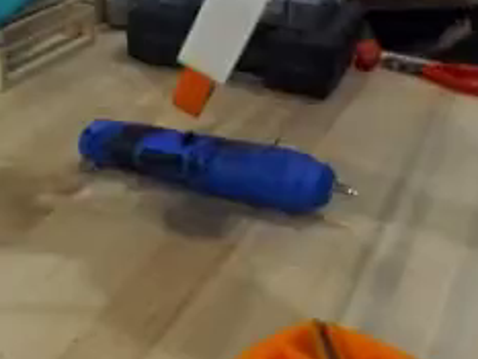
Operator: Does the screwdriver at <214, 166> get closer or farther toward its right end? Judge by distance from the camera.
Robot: Closer
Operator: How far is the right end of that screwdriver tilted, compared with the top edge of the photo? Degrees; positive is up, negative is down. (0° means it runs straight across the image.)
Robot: -12
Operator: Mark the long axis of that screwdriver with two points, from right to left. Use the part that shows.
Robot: <351, 195> and <79, 138>
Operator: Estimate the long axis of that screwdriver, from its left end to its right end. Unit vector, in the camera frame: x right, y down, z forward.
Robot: x=0.95, y=0.21, z=-0.23
